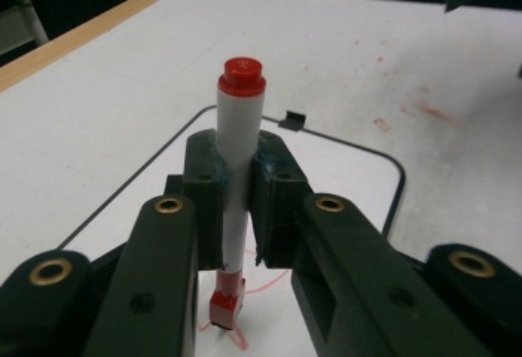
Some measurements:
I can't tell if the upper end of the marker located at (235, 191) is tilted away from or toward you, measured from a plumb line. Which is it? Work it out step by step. Ends: upper (242, 58); lower (228, 329)
Axis, lower to upper (right, down, forward): [0.08, -0.86, -0.50]
Up: [0.03, -0.67, -0.74]
Result: away
